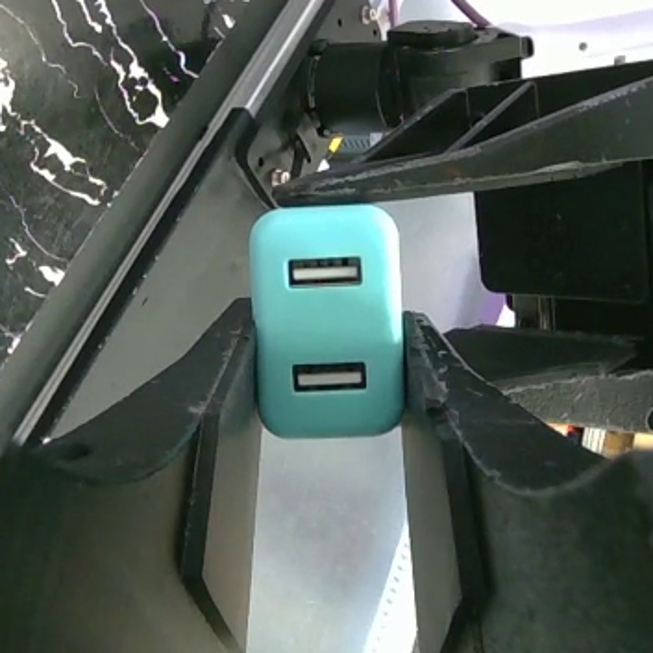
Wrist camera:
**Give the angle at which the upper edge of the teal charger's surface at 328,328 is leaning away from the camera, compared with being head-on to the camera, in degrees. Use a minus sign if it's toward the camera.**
-7

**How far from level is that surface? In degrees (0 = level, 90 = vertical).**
62°

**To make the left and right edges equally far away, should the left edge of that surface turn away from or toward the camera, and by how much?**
turn it toward the camera by 3°

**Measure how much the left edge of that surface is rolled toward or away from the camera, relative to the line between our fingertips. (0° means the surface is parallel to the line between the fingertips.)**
away by 2°

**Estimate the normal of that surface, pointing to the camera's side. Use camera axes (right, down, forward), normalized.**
[-0.05, 0.12, -0.99]

